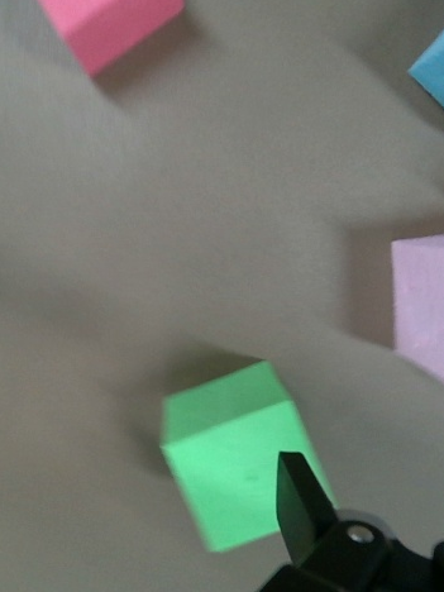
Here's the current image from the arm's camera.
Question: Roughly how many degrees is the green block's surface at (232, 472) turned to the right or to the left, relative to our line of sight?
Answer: 7 degrees right

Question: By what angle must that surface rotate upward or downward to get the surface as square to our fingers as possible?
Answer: Turn it 4 degrees up

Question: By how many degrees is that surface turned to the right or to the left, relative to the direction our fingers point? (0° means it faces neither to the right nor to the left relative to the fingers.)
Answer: 1 degree left

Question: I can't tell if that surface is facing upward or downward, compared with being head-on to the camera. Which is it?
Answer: Down

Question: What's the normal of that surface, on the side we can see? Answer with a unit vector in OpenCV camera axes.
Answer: x=0.10, y=0.16, z=-0.98

